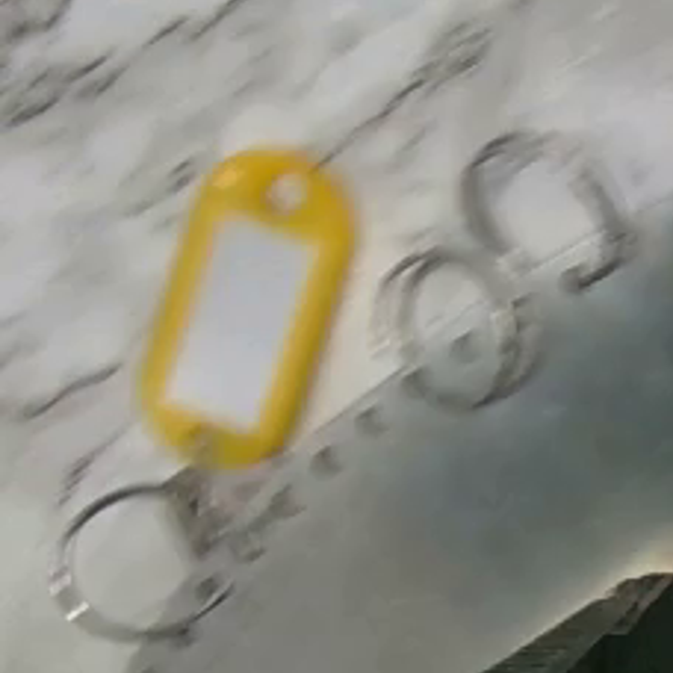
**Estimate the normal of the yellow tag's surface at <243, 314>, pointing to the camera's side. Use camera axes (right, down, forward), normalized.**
[-0.44, 0.15, -0.89]

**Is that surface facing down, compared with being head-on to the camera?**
Yes

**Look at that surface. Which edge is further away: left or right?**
Left

